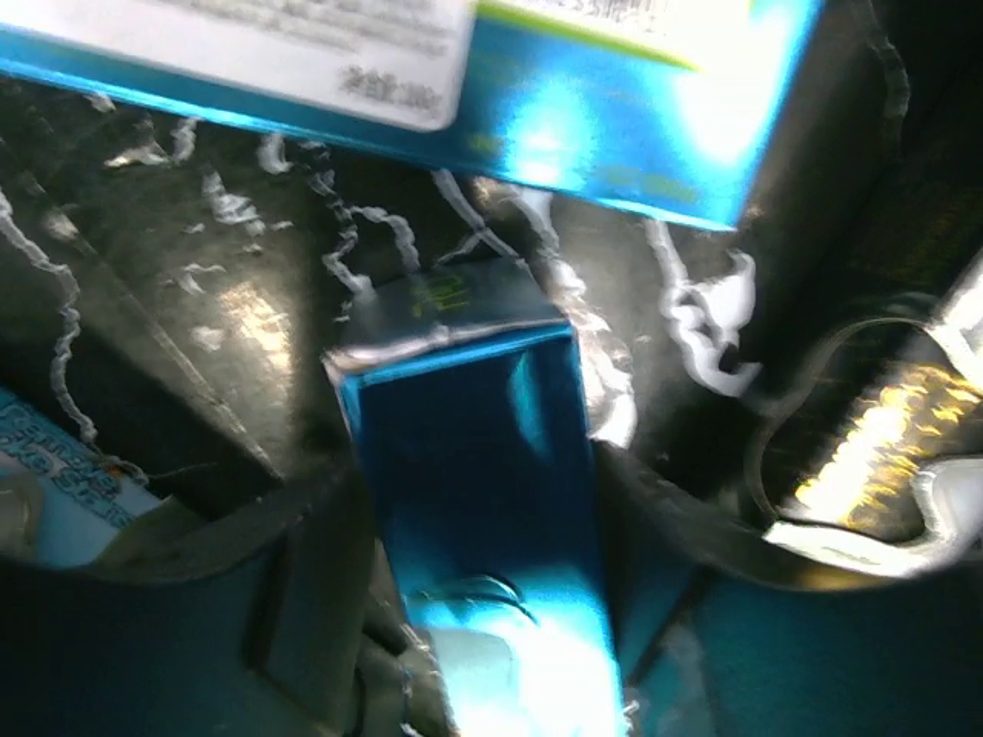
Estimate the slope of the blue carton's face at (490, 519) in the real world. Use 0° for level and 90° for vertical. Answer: 6 degrees
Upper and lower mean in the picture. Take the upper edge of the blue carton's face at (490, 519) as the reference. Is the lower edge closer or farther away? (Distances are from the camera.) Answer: Farther away
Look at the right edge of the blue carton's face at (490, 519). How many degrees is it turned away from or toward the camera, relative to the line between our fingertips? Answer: Away from the camera by 4 degrees
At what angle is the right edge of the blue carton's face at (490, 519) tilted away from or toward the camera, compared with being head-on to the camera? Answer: Away from the camera by 4 degrees
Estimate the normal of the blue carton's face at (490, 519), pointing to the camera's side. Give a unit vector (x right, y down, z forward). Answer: (0.06, 0.30, -0.95)
